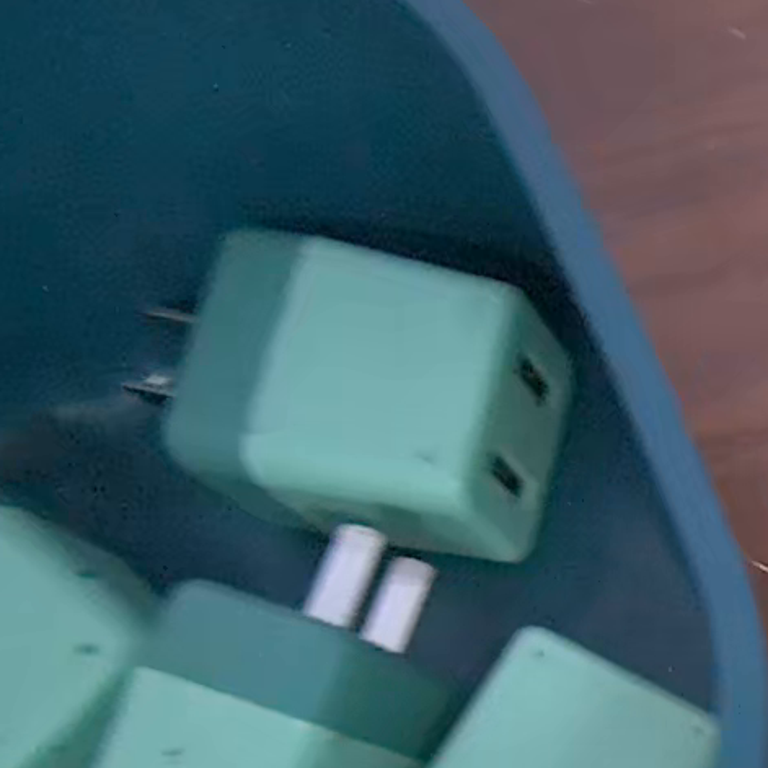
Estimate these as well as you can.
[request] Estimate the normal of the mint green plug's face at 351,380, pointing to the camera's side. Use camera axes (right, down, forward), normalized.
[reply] (-0.46, -0.42, -0.78)
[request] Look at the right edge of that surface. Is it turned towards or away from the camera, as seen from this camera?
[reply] towards the camera
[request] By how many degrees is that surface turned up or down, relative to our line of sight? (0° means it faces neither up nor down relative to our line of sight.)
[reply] up by 28°
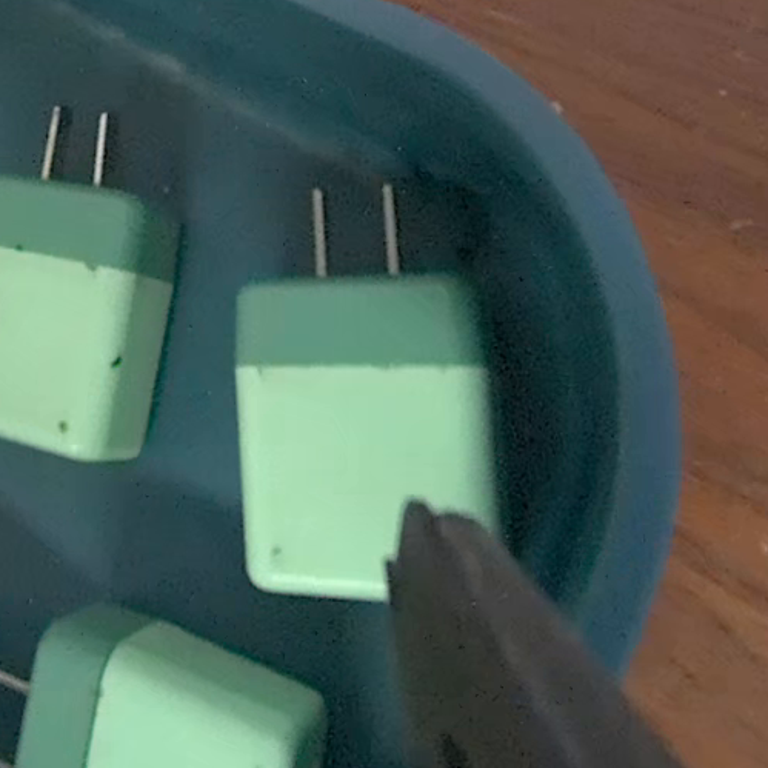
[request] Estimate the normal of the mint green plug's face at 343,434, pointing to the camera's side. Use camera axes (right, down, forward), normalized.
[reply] (-0.22, -0.02, -0.98)
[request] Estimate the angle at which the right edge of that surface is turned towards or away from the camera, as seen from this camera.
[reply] towards the camera by 15°
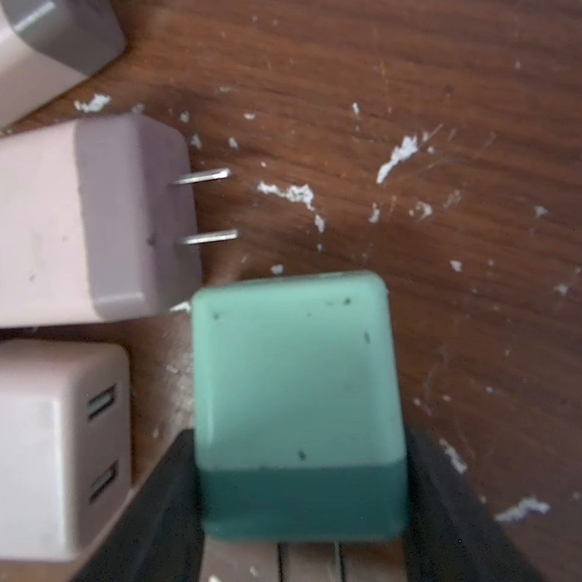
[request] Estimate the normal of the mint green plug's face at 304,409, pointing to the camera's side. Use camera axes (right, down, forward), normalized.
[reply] (-0.10, 0.03, -0.99)
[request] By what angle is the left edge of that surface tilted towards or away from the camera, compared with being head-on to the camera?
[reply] away from the camera by 4°
